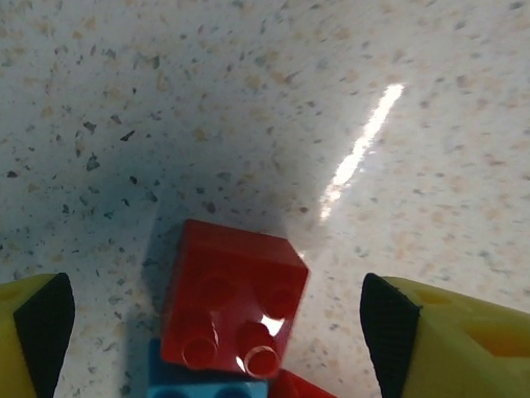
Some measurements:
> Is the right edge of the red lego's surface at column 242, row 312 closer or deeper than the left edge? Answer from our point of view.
Deeper
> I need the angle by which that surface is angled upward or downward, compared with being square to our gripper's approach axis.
Upward by 20 deg
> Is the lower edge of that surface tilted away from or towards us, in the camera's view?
Away from us
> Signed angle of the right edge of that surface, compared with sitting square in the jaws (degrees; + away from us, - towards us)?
7
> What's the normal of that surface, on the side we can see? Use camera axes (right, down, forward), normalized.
[0.23, 0.25, -0.94]
